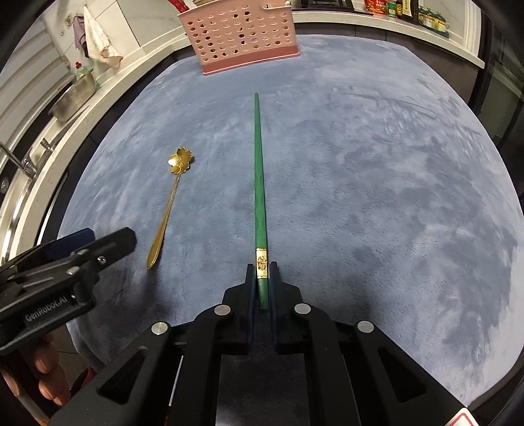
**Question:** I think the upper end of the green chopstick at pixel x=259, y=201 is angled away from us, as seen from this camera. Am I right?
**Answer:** Yes

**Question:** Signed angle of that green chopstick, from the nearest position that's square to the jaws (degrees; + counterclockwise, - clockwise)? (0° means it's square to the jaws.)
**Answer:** 3

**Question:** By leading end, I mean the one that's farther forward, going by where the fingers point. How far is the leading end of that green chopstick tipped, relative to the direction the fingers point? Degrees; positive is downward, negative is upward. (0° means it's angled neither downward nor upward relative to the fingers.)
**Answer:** -48

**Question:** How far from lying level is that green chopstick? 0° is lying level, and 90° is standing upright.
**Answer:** 1 degree

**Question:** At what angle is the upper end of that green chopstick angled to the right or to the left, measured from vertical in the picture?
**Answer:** 2 degrees to the left

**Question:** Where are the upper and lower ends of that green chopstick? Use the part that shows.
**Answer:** x=256, y=93 and x=263, y=309

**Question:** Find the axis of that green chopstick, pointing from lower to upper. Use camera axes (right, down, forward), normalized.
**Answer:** (-0.03, -0.87, 0.49)

